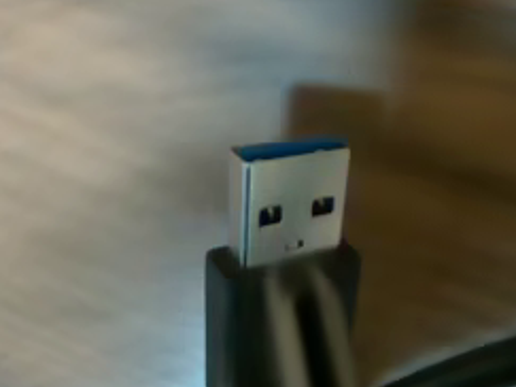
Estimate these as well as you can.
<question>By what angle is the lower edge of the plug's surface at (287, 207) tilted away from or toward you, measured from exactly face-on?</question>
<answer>24° away.</answer>
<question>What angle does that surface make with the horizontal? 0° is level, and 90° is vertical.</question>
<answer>38°.</answer>
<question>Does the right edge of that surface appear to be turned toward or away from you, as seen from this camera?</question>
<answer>Away.</answer>
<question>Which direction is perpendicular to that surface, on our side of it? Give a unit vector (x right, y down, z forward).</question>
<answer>x=0.39, y=0.36, z=-0.85</answer>
